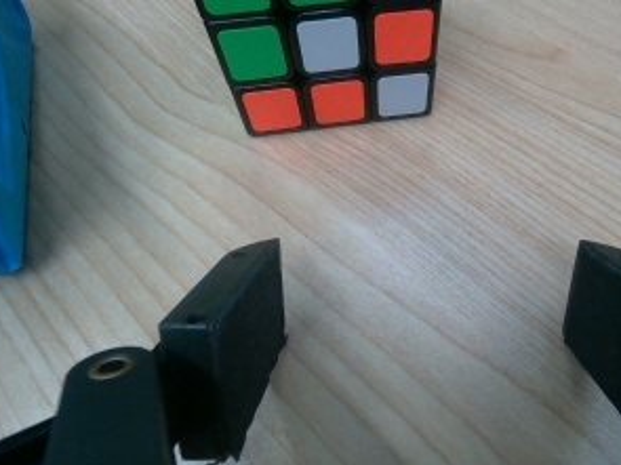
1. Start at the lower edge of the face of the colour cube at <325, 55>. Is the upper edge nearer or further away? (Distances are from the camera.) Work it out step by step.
Normal (right, down, forward): x=0.06, y=0.84, z=-0.54
Result: Nearer.
